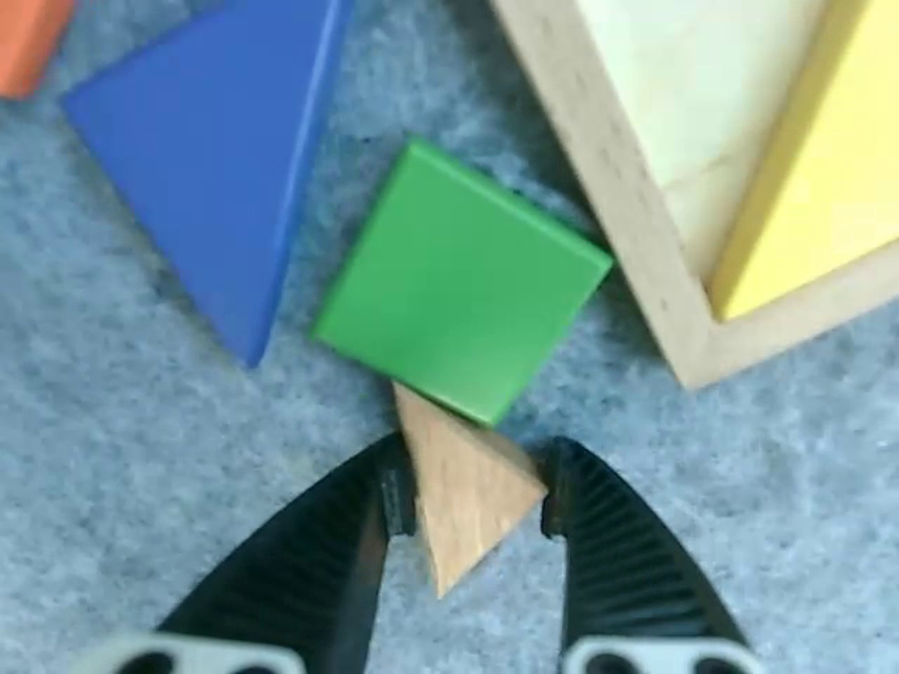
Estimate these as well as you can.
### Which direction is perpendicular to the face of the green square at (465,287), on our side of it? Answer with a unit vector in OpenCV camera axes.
(-0.04, 0.39, -0.92)

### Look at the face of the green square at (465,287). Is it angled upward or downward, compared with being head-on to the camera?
down

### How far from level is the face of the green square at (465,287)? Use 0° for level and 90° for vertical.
1°

